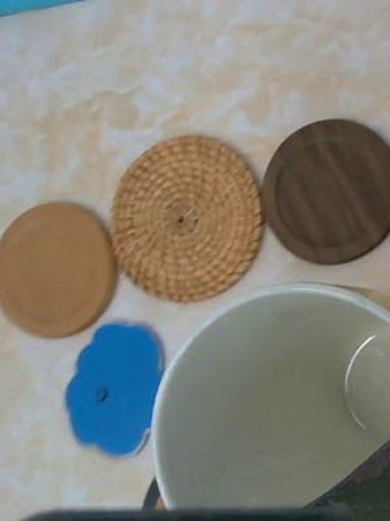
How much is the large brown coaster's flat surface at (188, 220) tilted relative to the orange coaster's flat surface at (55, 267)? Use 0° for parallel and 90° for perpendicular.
1 degree
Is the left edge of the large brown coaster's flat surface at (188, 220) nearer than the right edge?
No
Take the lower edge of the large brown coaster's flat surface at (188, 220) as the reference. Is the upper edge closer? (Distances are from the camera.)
No
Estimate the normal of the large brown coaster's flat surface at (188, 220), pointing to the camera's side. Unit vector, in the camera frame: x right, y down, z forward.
[-0.56, -0.11, -0.82]
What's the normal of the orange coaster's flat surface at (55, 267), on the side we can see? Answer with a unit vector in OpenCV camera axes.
[-0.57, -0.10, -0.82]
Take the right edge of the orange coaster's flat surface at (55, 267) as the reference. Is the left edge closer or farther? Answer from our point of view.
Farther
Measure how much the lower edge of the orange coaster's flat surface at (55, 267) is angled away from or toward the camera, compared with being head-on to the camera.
7 degrees toward the camera
